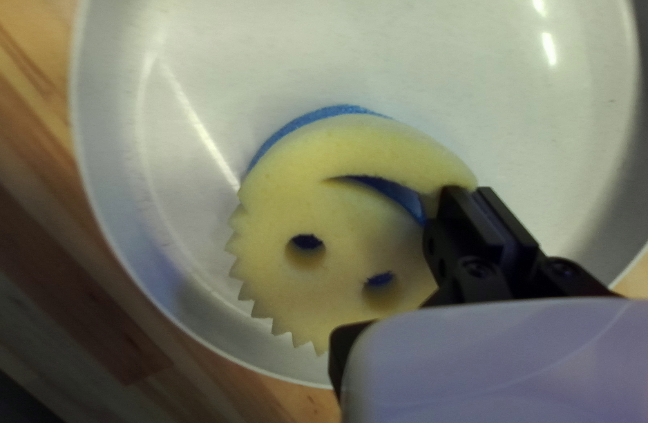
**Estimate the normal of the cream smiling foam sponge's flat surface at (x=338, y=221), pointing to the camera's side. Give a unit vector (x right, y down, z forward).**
x=0.01, y=0.44, z=-0.90

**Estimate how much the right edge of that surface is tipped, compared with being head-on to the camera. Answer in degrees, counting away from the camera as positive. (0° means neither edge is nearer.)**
2

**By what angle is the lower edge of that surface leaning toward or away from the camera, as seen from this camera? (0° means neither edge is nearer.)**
28° away

